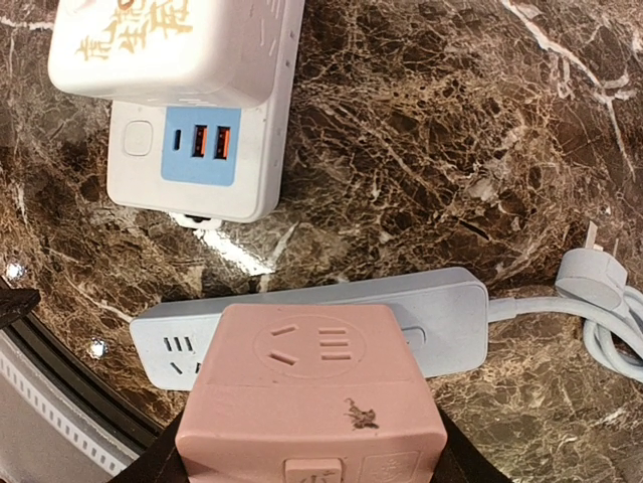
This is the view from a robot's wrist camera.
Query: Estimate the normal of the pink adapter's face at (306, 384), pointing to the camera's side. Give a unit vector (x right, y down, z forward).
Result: [0.03, -0.95, -0.32]
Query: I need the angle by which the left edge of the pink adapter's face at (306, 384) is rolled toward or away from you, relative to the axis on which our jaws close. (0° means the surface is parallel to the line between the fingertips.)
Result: Toward me by 2°
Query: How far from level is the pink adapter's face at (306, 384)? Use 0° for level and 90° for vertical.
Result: 85°
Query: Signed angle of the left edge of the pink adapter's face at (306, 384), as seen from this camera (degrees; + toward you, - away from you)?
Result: 2
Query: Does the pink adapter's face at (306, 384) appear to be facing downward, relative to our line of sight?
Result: No
